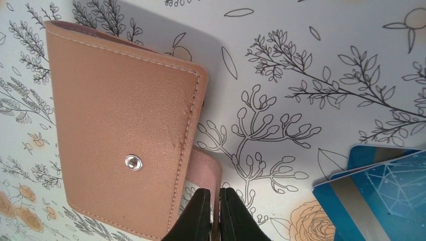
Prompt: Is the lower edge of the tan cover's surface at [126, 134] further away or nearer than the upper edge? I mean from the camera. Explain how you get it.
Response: Normal (right, down, forward): x=-0.24, y=0.38, z=-0.89
Result: Further away

